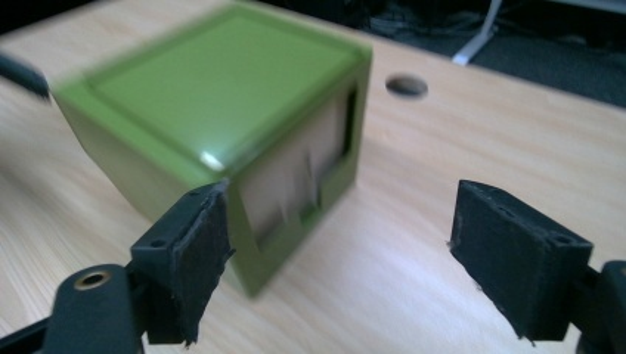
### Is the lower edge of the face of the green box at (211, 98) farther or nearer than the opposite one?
nearer

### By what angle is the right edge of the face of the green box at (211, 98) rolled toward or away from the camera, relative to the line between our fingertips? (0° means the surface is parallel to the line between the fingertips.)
2 degrees toward

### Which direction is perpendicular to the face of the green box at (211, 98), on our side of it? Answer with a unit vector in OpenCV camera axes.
(-0.02, -0.64, -0.77)

